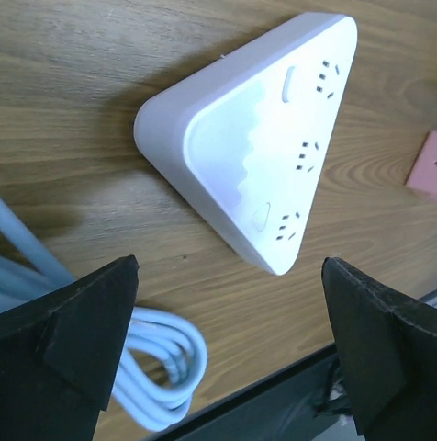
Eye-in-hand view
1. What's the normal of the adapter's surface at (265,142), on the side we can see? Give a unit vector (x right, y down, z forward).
(0.70, 0.33, -0.63)
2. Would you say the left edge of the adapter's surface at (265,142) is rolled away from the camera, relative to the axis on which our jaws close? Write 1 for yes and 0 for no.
0
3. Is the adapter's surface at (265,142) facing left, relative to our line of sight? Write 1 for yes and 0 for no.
0
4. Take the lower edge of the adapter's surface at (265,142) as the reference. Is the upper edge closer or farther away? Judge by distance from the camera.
closer
